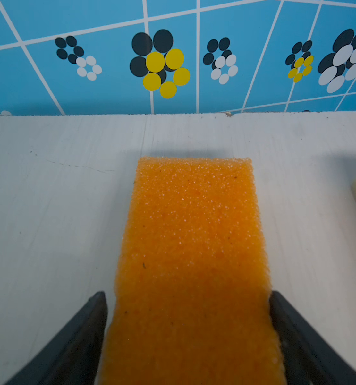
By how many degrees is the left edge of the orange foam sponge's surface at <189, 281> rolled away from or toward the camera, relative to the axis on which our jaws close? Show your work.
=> Normal (right, down, forward): (-0.05, -0.61, -0.79)
Line between the fingertips: (1.00, 0.00, -0.02)
Result: 1° away
